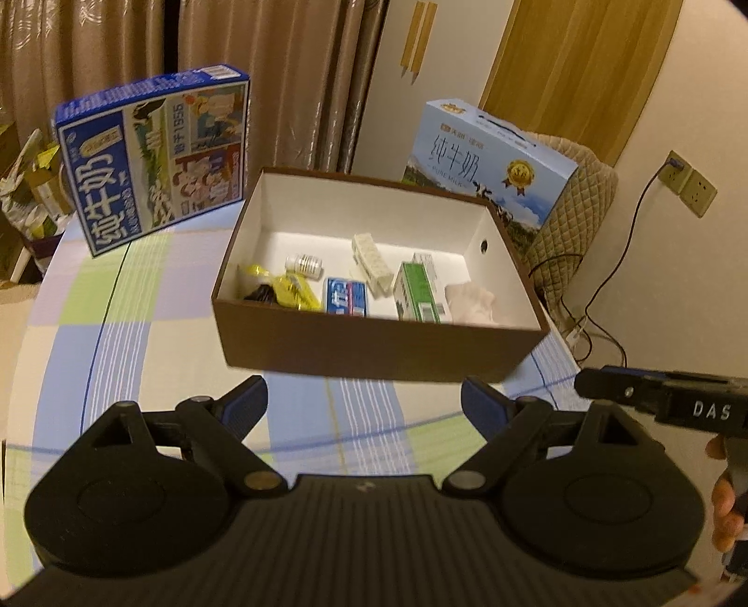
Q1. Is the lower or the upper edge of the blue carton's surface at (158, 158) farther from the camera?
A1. lower

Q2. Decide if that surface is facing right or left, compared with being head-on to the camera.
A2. right

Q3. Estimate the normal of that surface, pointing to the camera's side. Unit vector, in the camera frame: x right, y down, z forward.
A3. [0.66, 0.67, -0.34]

